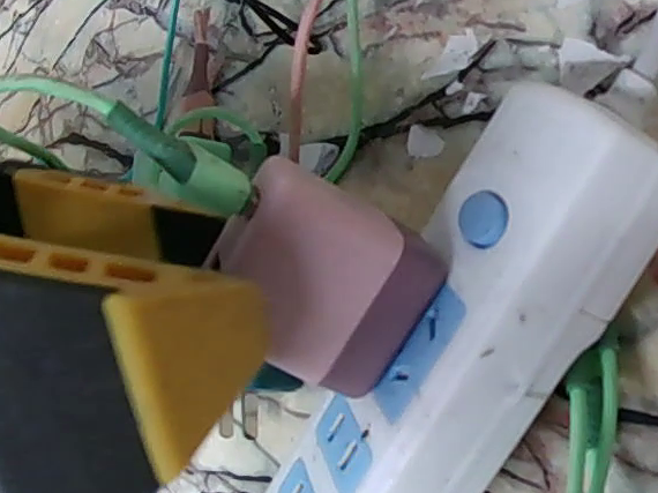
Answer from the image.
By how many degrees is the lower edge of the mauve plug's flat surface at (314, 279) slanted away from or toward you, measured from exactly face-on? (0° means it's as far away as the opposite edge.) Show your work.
Normal (right, down, forward): (-0.09, 0.25, -0.96)
Result: 17 degrees away.
